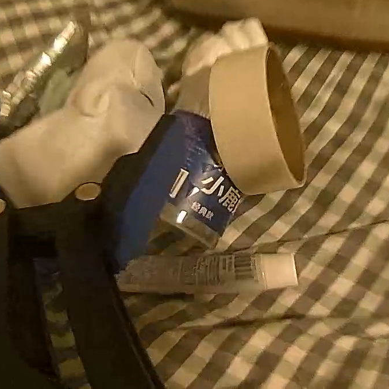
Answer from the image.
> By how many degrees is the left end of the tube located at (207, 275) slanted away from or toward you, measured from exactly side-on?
Away by 16°.
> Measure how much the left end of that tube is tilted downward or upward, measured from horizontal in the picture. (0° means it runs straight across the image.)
Down by 2°.
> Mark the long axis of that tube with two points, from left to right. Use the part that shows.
(116, 273) and (297, 266)
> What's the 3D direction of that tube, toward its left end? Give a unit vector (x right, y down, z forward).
(-0.96, 0.10, 0.26)
